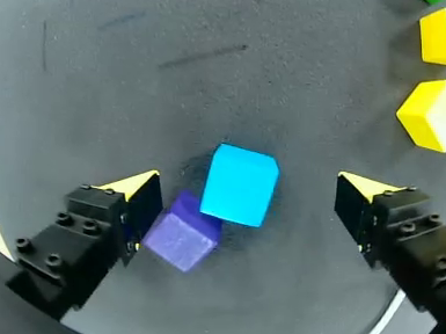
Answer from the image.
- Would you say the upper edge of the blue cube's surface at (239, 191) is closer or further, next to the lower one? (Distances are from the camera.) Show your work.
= Normal (right, down, forward): (-0.11, 0.25, -0.96)
Result: Closer.
